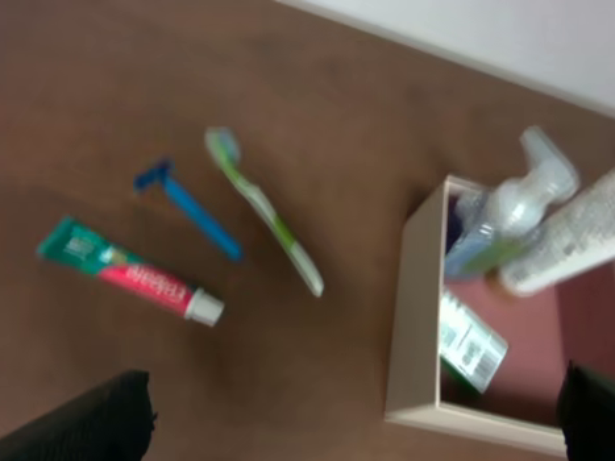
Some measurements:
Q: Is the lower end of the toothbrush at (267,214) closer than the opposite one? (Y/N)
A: Y
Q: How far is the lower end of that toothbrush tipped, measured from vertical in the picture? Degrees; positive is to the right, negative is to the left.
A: 37
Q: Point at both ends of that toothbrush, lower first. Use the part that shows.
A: (324,291) and (205,131)
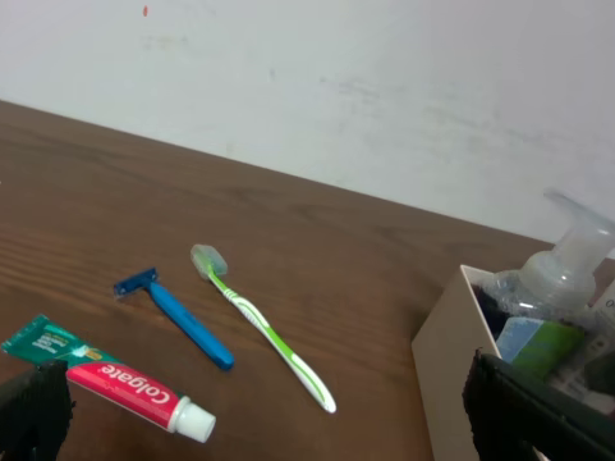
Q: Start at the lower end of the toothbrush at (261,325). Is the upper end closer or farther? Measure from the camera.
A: Farther
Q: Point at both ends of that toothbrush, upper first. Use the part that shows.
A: (191,248) and (337,408)
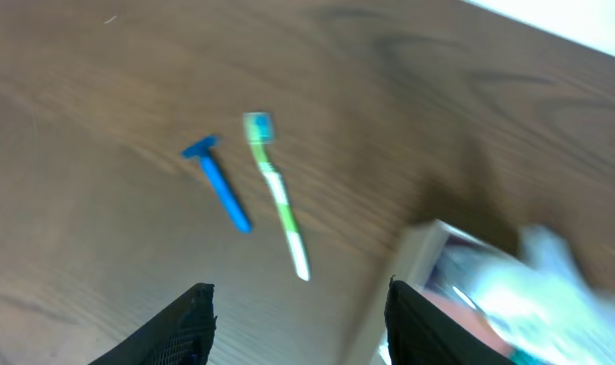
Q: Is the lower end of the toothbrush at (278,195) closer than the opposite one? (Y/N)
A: Y
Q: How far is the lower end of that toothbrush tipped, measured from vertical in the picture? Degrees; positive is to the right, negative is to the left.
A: 20
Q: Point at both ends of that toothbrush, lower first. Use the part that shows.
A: (308,279) and (248,112)
